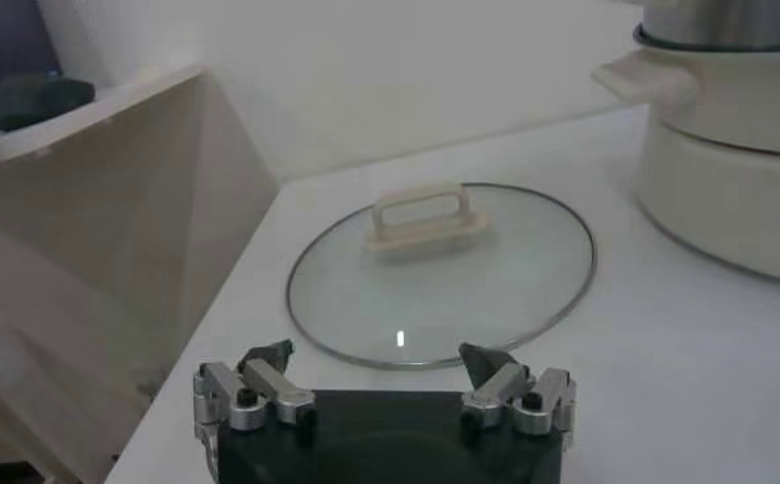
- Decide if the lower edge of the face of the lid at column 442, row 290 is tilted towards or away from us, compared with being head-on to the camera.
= towards us
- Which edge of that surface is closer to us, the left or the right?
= the right edge
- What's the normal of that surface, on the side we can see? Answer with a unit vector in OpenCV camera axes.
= (-0.20, -0.83, -0.52)
